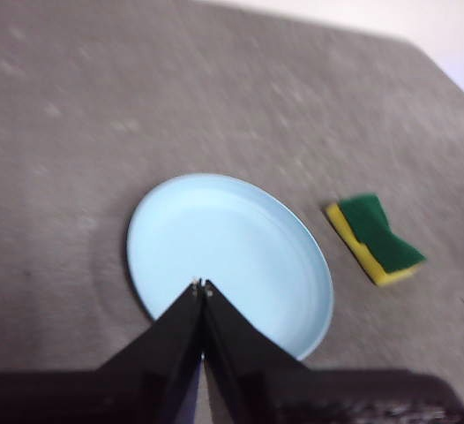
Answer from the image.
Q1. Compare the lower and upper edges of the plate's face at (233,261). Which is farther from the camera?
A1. the upper edge

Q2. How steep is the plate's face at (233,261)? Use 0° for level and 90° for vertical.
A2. 1 deg

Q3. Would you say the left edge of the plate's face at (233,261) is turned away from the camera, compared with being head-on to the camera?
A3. no

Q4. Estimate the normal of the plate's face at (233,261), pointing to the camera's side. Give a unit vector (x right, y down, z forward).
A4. (0.40, -0.59, -0.70)

